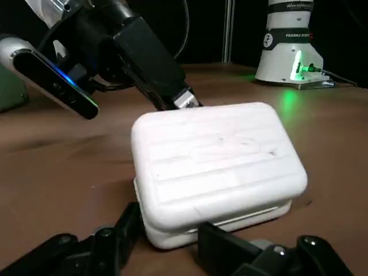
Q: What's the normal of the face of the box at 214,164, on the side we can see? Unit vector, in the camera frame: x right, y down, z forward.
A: x=0.15, y=-0.48, z=-0.86
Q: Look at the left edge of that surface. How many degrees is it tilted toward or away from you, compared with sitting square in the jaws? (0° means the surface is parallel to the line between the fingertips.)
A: 10 degrees toward me
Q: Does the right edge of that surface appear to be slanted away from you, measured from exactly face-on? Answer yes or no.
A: Yes
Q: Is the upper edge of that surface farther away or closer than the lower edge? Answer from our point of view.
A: Farther away
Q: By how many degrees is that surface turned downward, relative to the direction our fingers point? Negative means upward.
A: -36
